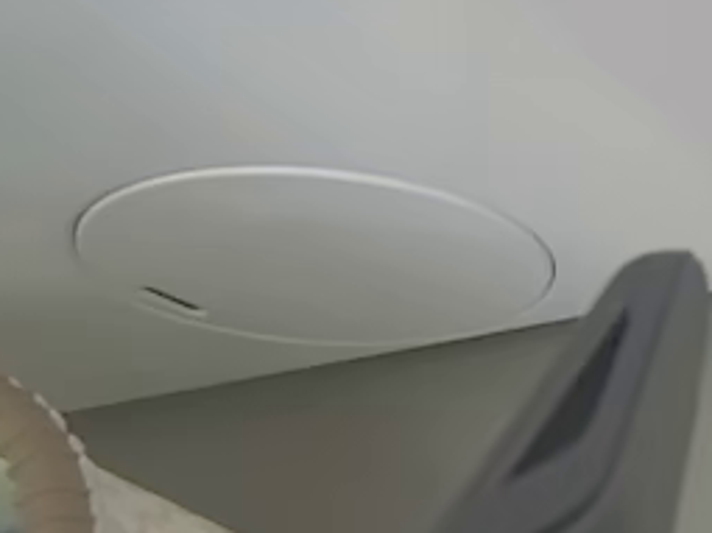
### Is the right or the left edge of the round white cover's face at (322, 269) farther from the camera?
left

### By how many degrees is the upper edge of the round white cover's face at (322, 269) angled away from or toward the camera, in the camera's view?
65° toward

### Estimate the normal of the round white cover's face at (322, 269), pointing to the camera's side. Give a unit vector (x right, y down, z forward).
(-0.11, 0.90, -0.42)

